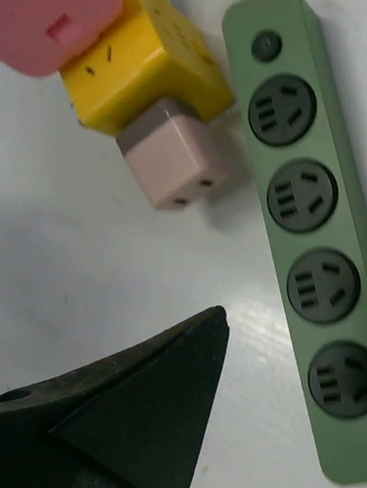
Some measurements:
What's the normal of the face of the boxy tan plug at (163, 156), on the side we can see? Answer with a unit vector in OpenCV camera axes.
(-0.57, 0.06, -0.82)
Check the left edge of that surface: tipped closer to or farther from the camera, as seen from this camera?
farther from the camera
